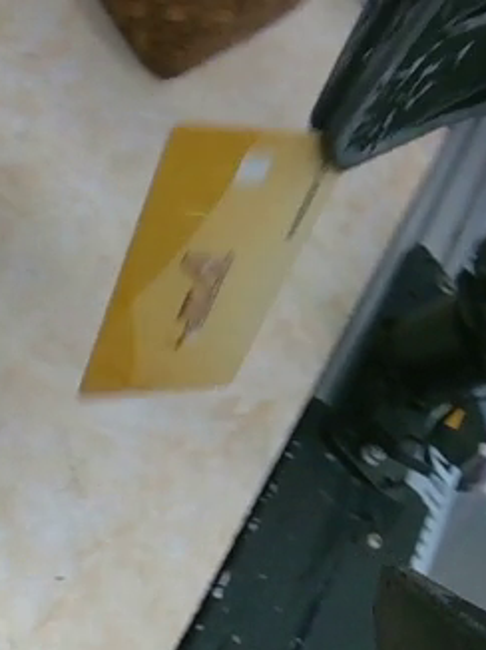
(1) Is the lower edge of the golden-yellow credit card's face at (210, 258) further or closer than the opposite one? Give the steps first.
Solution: Normal (right, down, forward): x=0.45, y=0.62, z=-0.64
Result: further
